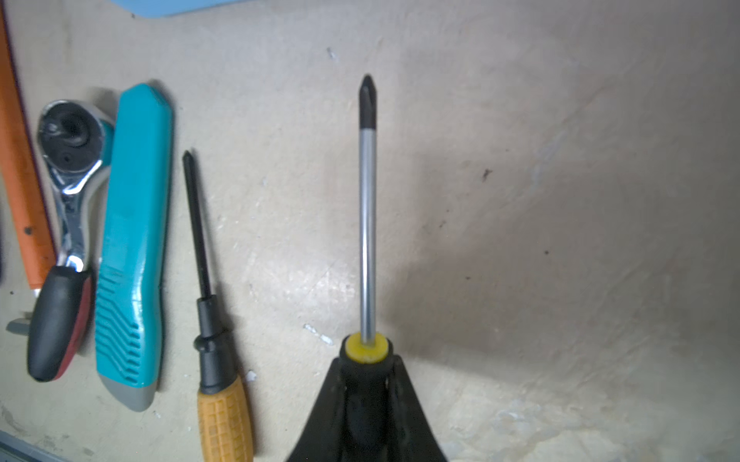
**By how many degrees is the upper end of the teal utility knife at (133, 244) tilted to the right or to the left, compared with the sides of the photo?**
to the right by 4°

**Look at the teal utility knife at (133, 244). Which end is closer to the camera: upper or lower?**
the upper end

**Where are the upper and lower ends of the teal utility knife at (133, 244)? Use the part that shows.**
(145, 84) and (120, 418)

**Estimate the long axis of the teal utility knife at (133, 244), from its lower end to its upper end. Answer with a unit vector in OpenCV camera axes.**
[0.24, -0.96, -0.18]

